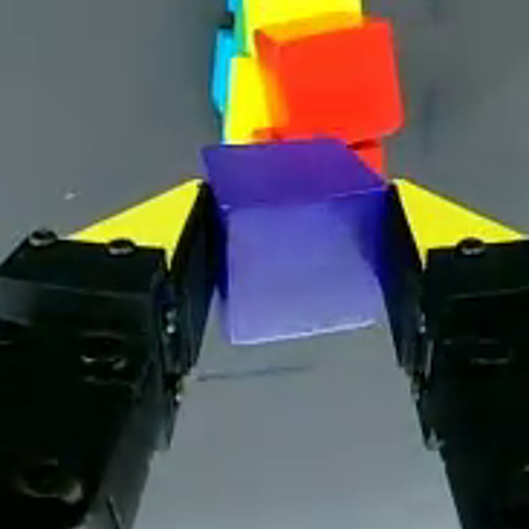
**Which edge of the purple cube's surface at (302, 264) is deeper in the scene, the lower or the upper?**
lower

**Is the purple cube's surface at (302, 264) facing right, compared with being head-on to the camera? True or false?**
true

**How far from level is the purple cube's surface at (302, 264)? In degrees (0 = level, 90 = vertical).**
2°

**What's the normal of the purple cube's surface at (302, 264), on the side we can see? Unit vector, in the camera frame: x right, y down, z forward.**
(0.20, 0.52, -0.83)

